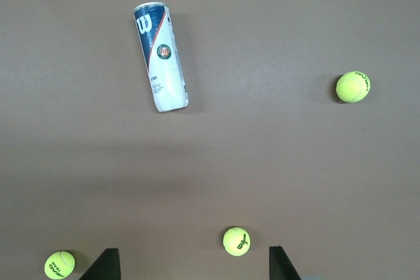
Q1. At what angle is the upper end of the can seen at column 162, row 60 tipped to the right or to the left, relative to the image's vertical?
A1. 14° left.

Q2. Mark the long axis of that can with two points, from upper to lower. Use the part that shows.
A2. column 148, row 2 and column 174, row 109

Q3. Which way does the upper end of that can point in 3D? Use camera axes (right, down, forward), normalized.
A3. (-0.21, -0.96, -0.20)

